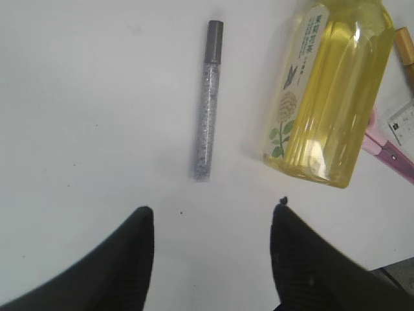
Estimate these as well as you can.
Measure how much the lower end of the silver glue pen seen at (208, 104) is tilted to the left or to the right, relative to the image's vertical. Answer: 5° left.
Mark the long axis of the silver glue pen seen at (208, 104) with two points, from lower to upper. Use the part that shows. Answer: (201, 181) and (216, 20)
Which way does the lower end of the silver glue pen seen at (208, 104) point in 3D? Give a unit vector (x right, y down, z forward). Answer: x=-0.09, y=0.99, z=0.14
